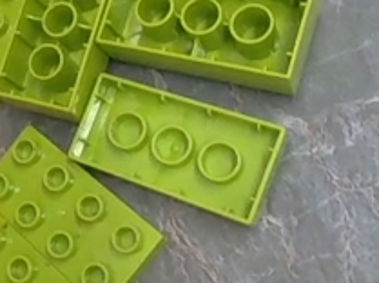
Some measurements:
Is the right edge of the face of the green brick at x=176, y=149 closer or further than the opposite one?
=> Closer
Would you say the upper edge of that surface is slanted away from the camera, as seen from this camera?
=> Yes
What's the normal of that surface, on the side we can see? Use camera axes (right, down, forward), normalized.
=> x=-0.20, y=-0.23, z=-0.95
